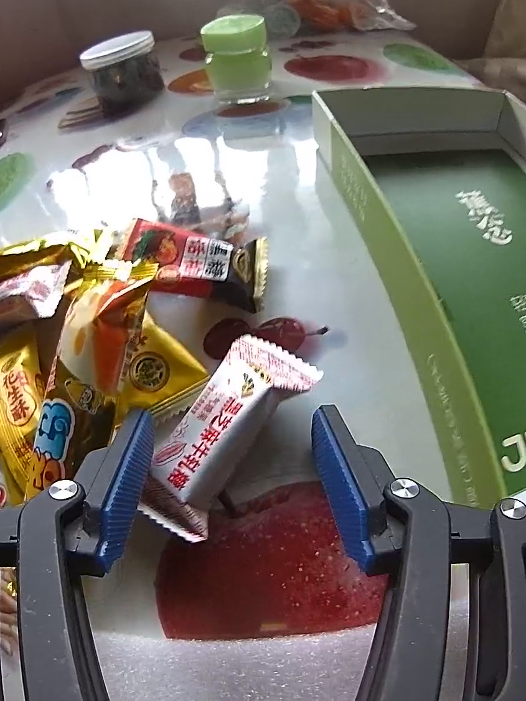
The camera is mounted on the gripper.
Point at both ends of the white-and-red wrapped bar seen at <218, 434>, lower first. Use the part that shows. <156, 523> and <277, 343>
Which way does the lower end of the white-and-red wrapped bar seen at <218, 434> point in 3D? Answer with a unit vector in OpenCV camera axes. [-0.52, 0.81, -0.27]
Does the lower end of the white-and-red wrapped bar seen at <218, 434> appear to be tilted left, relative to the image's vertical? Yep.
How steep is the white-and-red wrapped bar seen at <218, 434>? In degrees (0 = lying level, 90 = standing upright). 5°.
